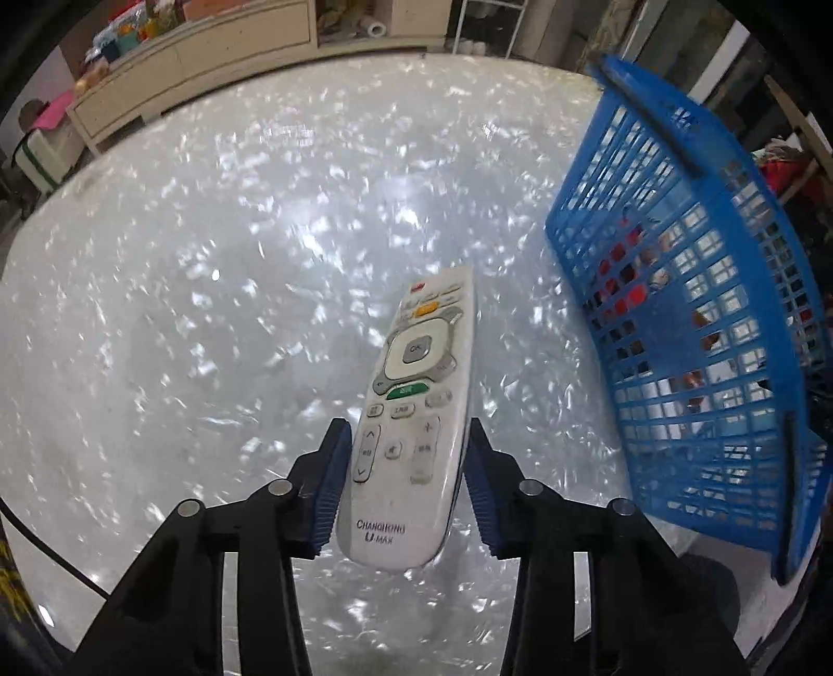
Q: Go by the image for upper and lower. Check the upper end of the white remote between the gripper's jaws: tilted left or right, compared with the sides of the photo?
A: Right.
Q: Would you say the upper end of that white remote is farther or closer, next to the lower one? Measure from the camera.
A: Farther.
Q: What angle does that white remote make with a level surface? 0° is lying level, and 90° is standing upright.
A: 18 degrees.
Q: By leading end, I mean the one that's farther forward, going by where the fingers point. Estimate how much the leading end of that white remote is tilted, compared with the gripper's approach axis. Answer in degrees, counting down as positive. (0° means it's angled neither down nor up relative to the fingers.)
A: -40
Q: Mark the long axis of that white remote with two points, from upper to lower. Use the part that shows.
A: column 443, row 260 and column 380, row 569
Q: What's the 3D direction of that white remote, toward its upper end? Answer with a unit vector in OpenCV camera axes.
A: x=0.18, y=-0.79, z=0.59
